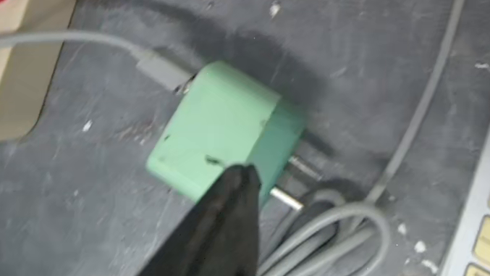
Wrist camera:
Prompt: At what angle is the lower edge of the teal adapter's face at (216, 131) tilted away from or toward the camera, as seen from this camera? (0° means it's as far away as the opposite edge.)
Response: Away from the camera by 4 deg

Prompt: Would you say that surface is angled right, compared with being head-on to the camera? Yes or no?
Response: No

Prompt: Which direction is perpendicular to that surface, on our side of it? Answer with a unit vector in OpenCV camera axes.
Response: [-0.22, 0.09, -0.97]

